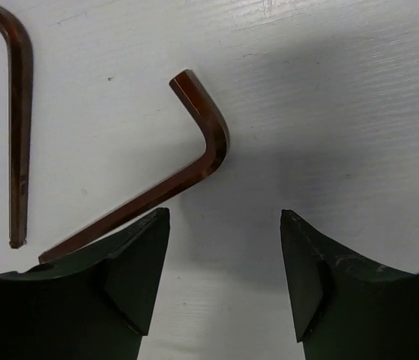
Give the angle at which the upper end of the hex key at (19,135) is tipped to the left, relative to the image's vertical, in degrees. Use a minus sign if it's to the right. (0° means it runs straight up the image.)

-1

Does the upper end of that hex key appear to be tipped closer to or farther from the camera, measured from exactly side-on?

Closer to the camera

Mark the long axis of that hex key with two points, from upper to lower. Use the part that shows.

(21,13) and (18,247)

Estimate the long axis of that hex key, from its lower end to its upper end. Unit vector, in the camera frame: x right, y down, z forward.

x=0.35, y=-0.77, z=-0.53

